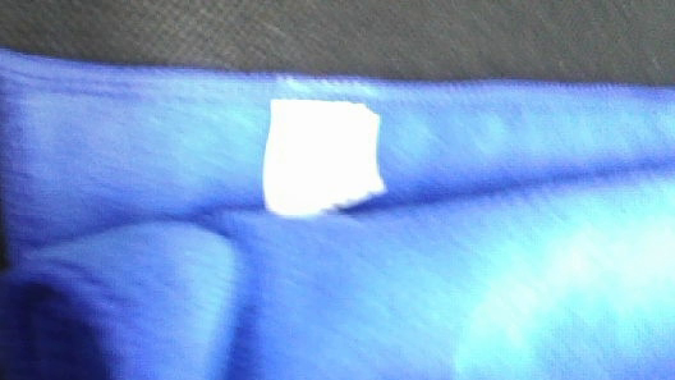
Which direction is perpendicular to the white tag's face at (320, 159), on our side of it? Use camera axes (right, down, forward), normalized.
[0.57, -0.09, -0.81]
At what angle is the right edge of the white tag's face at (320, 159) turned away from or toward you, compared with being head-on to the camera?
34 degrees away
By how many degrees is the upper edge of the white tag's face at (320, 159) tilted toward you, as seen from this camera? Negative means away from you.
-9
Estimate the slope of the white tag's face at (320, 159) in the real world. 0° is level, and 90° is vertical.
1 degree
